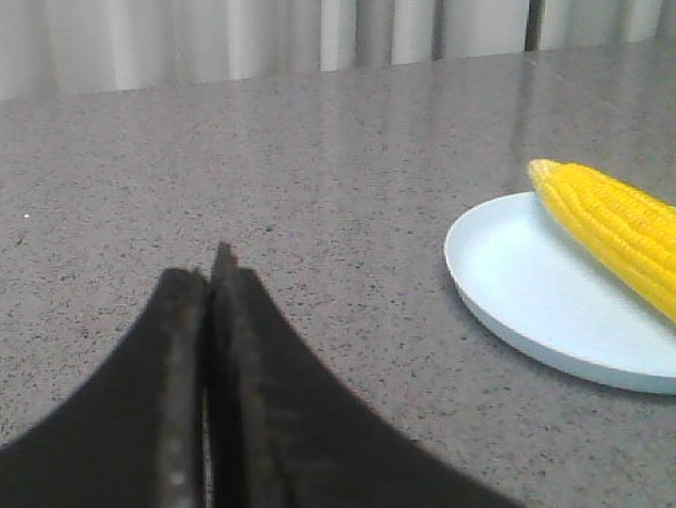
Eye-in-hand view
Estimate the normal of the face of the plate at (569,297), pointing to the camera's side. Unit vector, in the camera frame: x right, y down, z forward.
x=0.03, y=-0.83, z=-0.56
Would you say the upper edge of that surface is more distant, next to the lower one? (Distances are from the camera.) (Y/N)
Y
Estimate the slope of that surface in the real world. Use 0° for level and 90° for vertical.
1 degree
